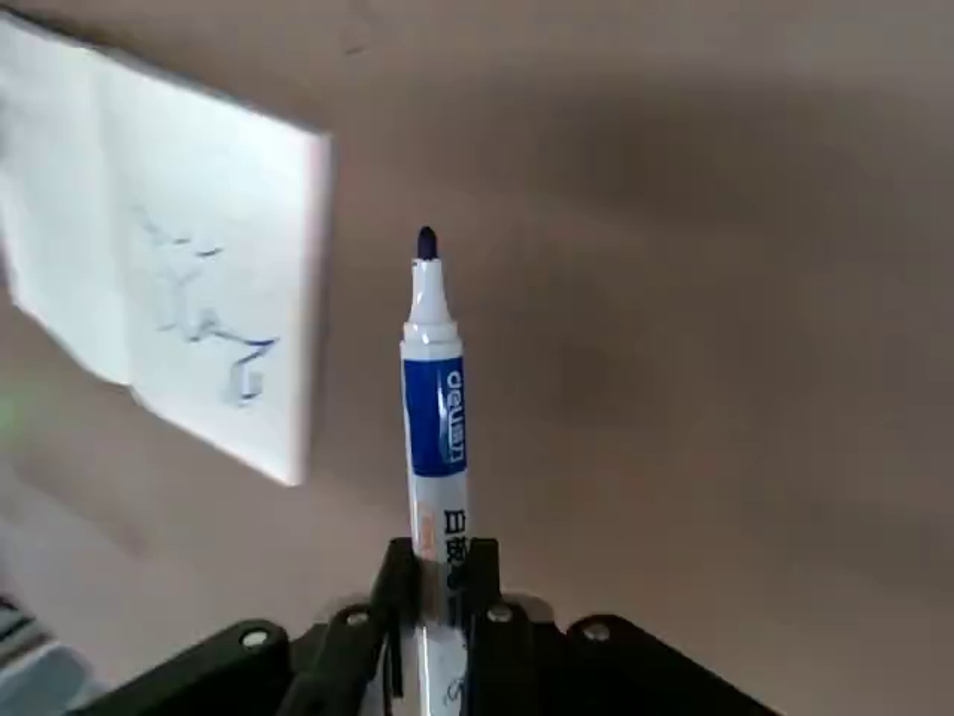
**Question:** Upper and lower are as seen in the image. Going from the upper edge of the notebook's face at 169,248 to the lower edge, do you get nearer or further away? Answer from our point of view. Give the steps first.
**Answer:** Normal (right, down, forward): [-0.45, 0.37, -0.81]
Result: further away

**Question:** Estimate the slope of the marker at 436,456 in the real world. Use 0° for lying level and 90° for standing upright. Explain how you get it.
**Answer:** Ends: upper 427,227; lower 447,715
Axis, lower to upper (right, down, forward): [-0.03, -0.98, -0.17]
Up: [-0.47, 0.37, -0.80]
Result: 12°

